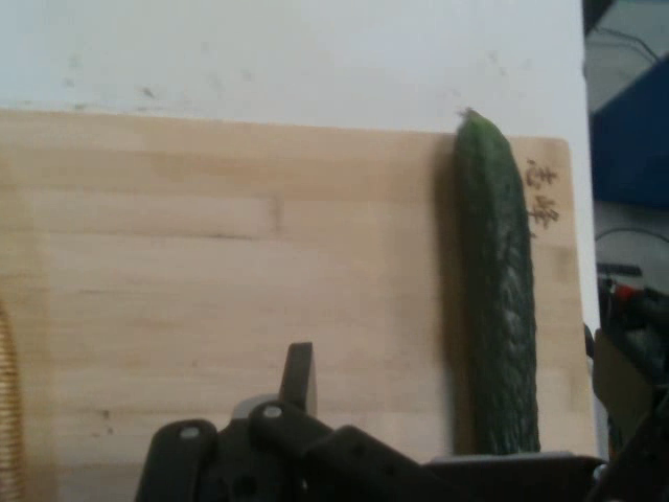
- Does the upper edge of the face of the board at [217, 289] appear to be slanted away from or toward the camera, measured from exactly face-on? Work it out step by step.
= Normal (right, down, forward): [0.14, -0.23, -0.96]
Result: away
